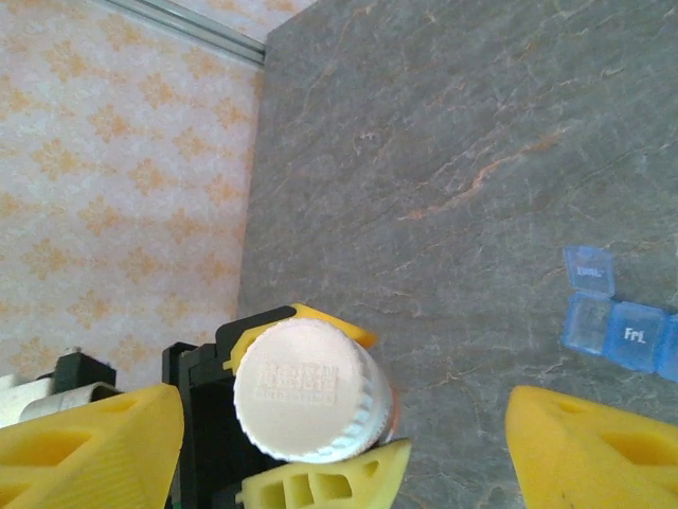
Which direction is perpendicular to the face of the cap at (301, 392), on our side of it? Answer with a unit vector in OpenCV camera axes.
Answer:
x=-0.17, y=-0.44, z=-0.88
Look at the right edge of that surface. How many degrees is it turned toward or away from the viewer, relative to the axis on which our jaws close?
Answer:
Toward the viewer by 9°
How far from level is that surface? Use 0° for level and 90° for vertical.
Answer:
44°
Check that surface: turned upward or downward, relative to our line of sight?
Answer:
Upward
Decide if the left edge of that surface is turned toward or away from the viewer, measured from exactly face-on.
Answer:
Away from the viewer
